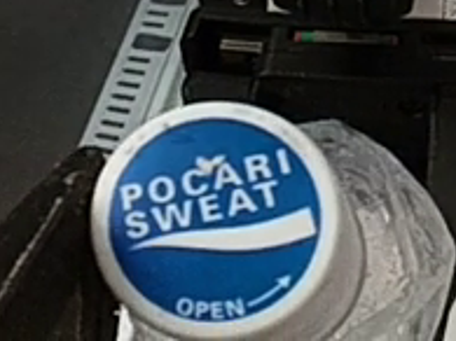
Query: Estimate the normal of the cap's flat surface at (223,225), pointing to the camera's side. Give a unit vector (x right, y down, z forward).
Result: (-0.27, -0.16, -0.95)
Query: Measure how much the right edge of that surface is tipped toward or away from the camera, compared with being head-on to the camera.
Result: toward the camera by 16 degrees
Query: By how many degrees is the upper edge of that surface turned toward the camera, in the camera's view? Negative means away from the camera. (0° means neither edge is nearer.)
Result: -5
